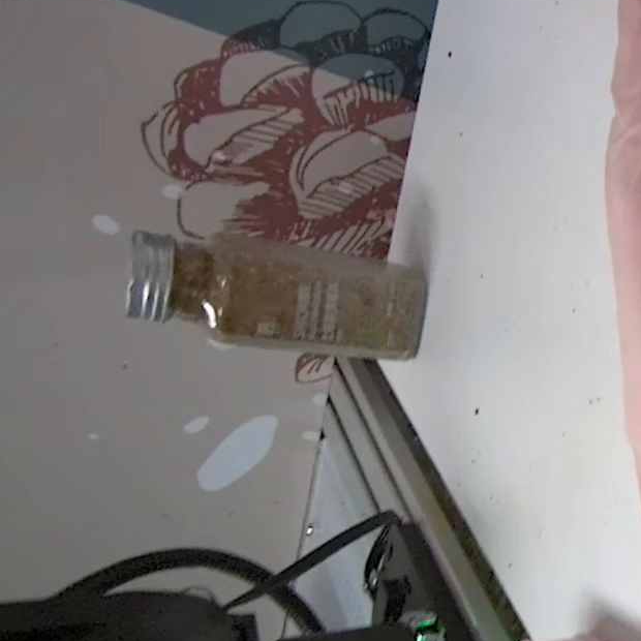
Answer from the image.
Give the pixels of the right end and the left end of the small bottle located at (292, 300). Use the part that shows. (425, 321) and (127, 274)
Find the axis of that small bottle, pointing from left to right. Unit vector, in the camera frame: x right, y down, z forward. (0.99, 0.13, 0.09)
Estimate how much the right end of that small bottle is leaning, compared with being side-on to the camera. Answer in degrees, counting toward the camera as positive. -4
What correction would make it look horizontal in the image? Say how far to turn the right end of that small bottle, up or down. turn it 9° up
